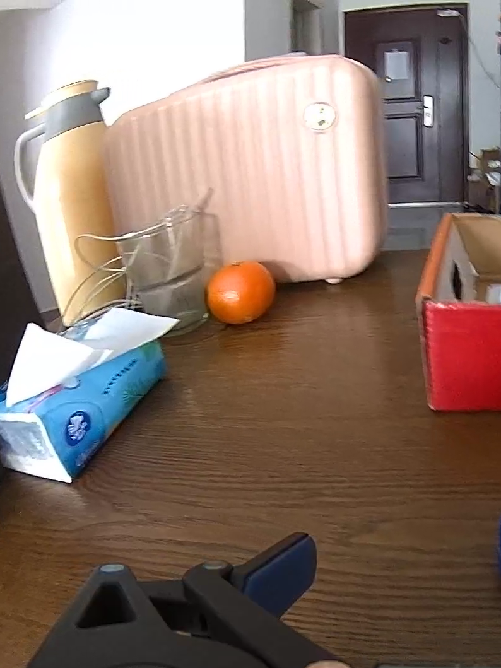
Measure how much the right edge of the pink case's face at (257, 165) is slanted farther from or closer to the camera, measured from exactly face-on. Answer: 19° closer
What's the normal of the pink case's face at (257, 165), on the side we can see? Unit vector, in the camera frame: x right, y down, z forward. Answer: [-0.31, 0.47, -0.83]
